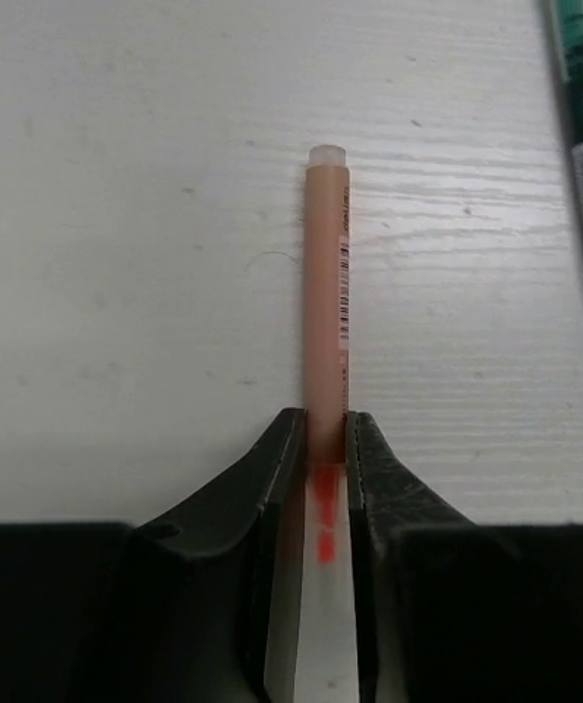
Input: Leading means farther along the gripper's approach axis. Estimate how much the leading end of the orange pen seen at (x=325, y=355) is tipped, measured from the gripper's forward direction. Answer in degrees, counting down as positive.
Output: -38
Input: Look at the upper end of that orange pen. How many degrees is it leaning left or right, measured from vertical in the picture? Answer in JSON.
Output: {"direction": "none", "degrees": 0}
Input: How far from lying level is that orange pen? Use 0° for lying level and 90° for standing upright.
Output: 0 degrees
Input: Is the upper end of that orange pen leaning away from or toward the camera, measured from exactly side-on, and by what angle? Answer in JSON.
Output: {"direction": "away", "degrees": 2}
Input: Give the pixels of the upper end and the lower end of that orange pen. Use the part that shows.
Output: (x=324, y=145) and (x=326, y=563)
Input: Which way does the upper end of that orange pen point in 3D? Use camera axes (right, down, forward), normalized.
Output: x=0.00, y=-1.00, z=0.03
